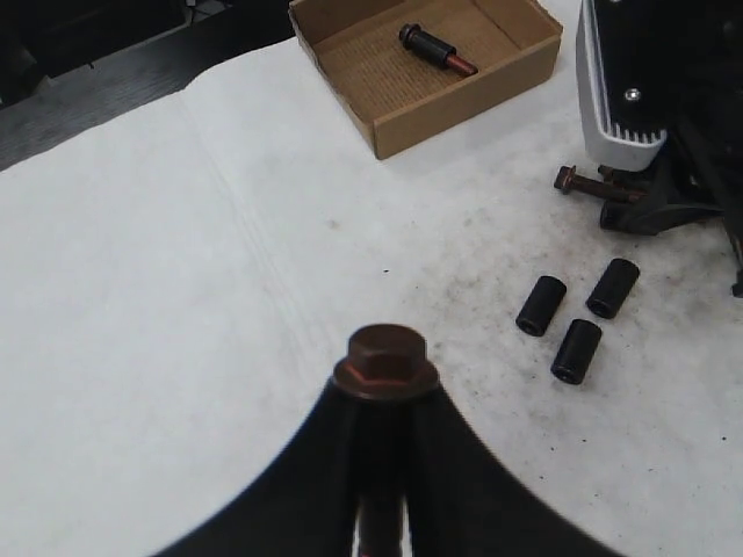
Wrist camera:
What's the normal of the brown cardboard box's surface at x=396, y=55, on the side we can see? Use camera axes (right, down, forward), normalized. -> x=-0.13, y=-0.45, z=-0.88
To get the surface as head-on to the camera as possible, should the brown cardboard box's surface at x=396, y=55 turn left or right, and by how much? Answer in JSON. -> {"turn": "right", "degrees": 8}
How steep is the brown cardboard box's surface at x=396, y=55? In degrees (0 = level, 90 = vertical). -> 0 deg
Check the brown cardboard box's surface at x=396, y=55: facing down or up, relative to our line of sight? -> up
